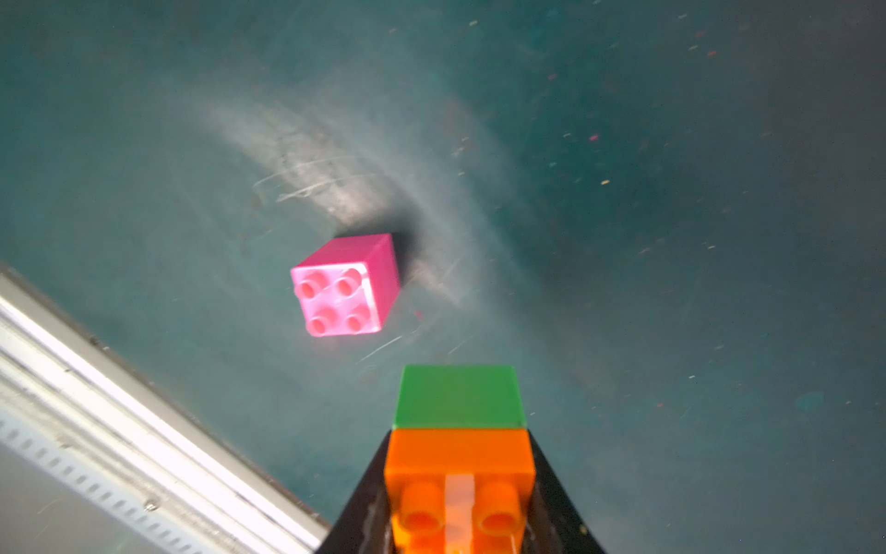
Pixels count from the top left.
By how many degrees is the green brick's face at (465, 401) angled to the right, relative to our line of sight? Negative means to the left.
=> 7
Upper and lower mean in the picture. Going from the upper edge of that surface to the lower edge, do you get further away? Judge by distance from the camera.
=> no
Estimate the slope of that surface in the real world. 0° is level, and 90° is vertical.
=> 76°
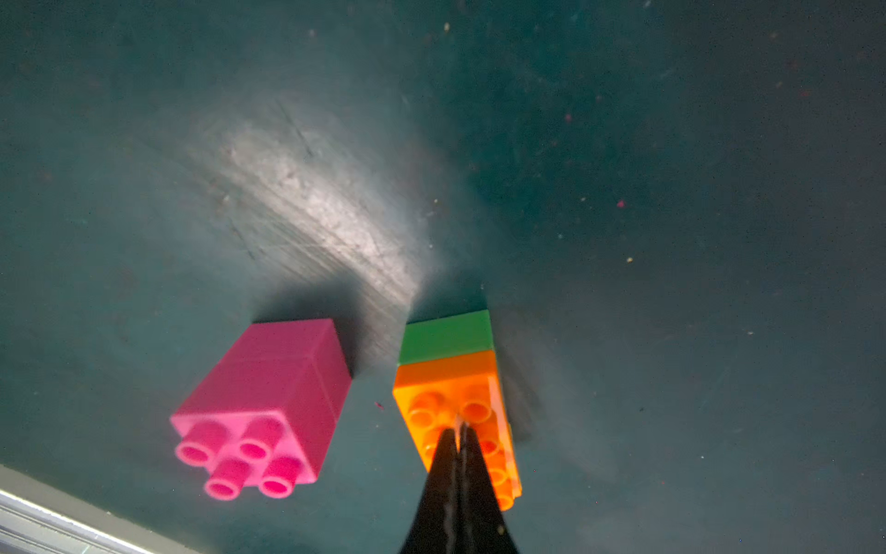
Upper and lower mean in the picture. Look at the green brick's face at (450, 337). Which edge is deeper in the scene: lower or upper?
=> the upper edge
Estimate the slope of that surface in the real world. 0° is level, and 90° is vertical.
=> 88°
